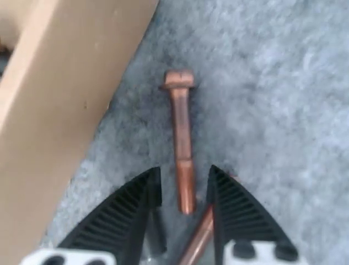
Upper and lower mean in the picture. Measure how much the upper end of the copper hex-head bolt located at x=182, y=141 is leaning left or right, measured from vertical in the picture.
Left by 4 deg.

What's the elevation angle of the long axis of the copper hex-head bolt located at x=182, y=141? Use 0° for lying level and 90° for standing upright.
4 deg.

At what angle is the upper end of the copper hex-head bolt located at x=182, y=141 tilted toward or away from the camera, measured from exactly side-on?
Toward the camera by 6 deg.

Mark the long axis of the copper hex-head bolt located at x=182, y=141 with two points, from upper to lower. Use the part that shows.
x=177, y=69 and x=188, y=214

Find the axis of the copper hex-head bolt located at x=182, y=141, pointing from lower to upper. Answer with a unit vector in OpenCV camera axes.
x=-0.07, y=-1.00, z=-0.06

